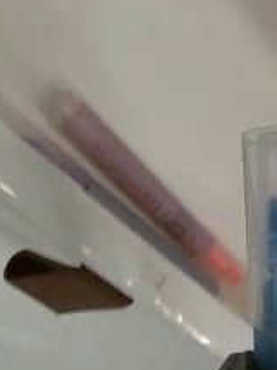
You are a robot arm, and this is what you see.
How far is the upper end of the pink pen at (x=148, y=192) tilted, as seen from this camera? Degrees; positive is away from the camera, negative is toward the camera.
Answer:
-26
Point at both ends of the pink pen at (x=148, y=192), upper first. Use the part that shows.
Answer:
(x=52, y=95) and (x=237, y=282)
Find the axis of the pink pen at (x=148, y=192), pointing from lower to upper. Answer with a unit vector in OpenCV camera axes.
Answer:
x=-0.64, y=-0.65, z=-0.41
